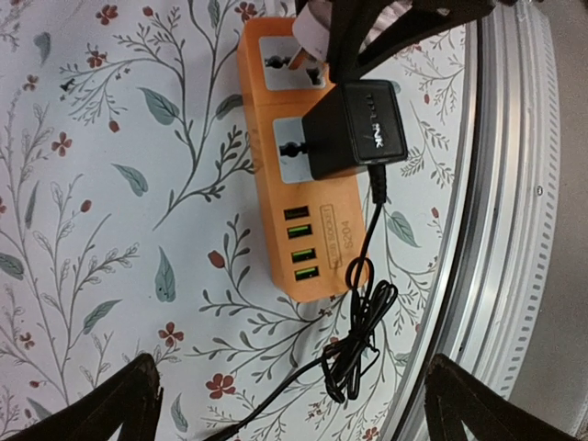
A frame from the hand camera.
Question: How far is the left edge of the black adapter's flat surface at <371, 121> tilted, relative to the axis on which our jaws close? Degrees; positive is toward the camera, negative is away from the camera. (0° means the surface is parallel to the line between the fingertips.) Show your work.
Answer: Normal (right, down, forward): x=0.24, y=-0.01, z=-0.97
Line between the fingertips: x=1.00, y=0.00, z=0.01
Result: 14

